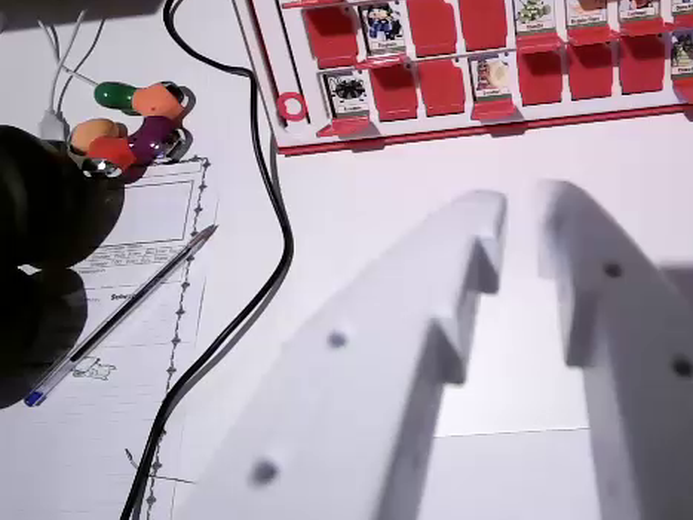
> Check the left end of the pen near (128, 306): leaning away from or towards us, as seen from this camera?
away
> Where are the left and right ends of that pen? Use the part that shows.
(26, 403) and (216, 225)
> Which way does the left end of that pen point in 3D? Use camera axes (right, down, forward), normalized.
[-0.69, 0.71, 0.10]
